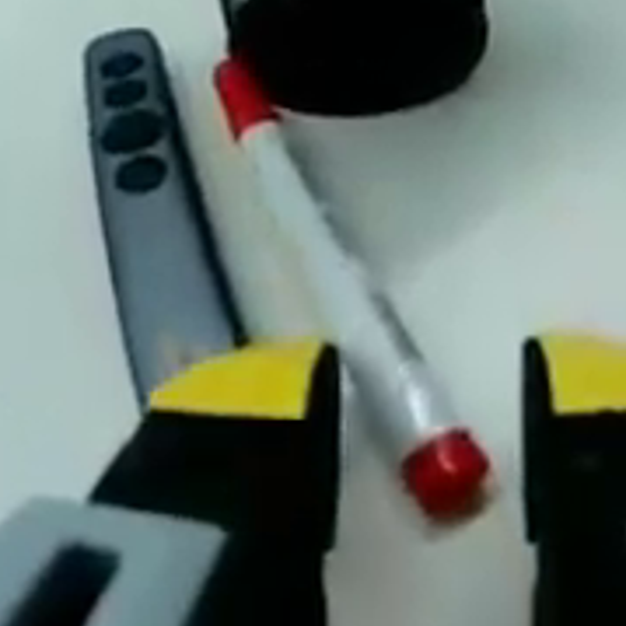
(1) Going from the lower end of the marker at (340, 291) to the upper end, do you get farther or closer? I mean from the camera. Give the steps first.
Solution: Ends: upper (225, 61); lower (472, 509)
Axis, lower to upper (right, down, forward): (-0.36, -0.75, 0.55)
Result: farther
